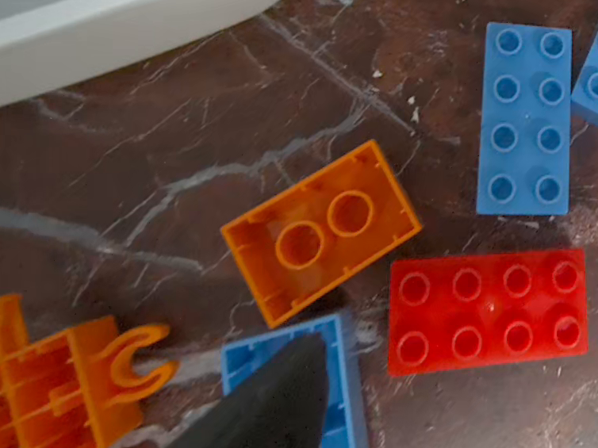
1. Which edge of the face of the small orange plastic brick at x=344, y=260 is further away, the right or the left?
Left.
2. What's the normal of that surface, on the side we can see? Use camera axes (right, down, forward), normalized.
[-0.31, -0.03, -0.95]
